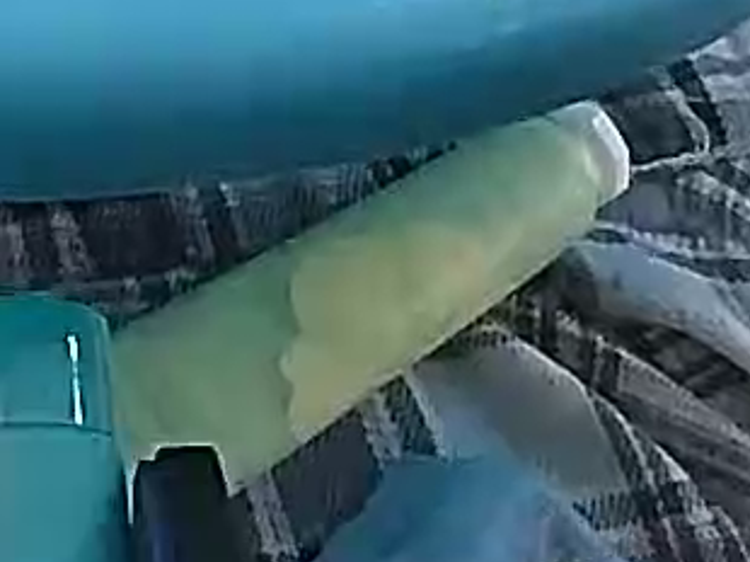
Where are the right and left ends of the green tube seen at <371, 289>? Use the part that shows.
<618, 128> and <119, 443>
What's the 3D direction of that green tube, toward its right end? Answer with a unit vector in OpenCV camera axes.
x=0.74, y=-0.46, z=0.50
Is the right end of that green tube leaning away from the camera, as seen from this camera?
Yes.
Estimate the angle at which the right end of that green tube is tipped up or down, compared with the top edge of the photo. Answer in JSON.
{"direction": "up", "degrees": 32}
